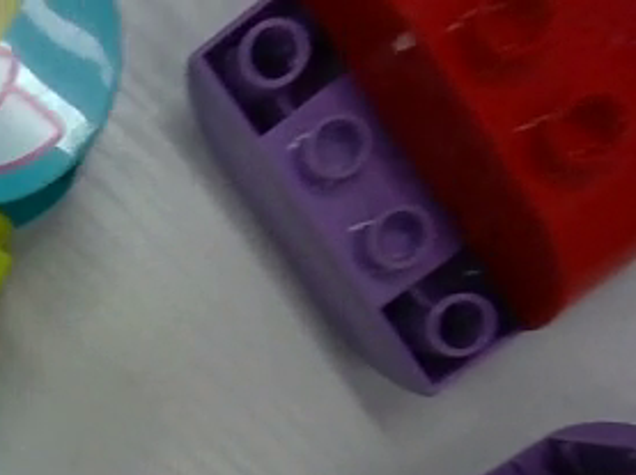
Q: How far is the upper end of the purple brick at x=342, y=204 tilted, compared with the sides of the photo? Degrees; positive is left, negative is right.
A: 35
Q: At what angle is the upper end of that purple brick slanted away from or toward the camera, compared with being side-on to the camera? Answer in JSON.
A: {"direction": "toward", "degrees": 4}
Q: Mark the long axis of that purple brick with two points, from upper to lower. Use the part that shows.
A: x=221, y=31 and x=461, y=376
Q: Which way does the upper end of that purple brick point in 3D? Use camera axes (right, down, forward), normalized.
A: x=-0.57, y=-0.81, z=-0.08
